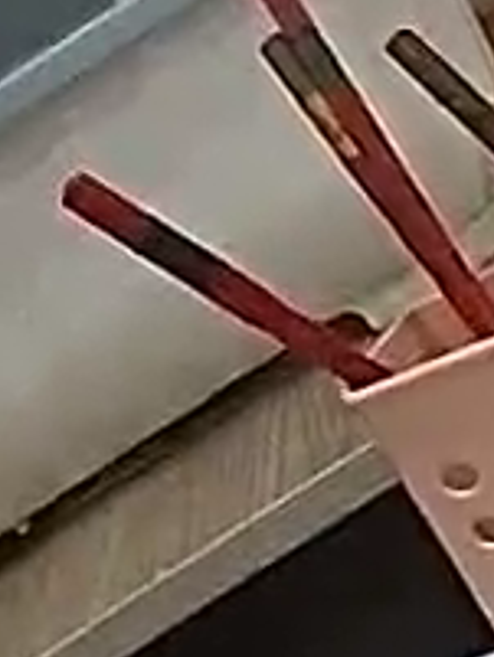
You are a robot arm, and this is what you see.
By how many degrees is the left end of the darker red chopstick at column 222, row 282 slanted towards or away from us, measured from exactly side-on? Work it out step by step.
Ends: left column 63, row 183; right column 381, row 381
Axis, right to left (right, down, forward): (-0.83, -0.52, -0.18)
Result: towards by 9°
